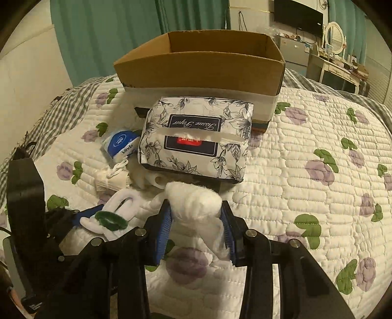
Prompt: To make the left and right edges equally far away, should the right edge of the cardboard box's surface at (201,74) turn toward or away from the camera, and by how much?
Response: turn it away from the camera by 15°

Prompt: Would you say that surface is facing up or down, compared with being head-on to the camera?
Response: down

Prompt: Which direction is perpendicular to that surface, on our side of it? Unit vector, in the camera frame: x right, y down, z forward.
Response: x=-0.27, y=0.81, z=-0.52

